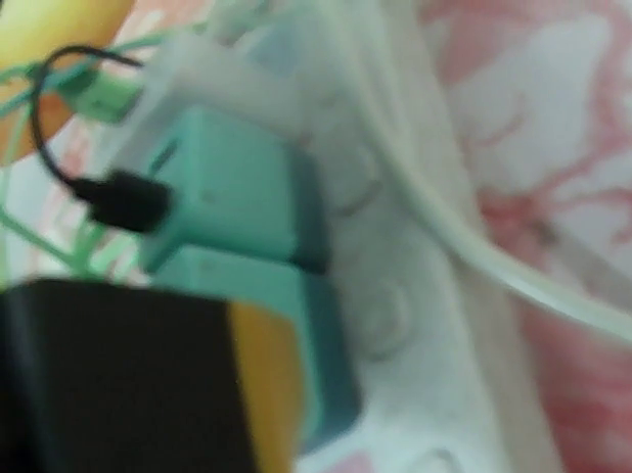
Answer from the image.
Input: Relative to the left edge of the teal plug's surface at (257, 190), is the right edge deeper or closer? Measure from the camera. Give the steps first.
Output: Normal (right, down, forward): (0.65, -0.51, -0.56)
Result: deeper
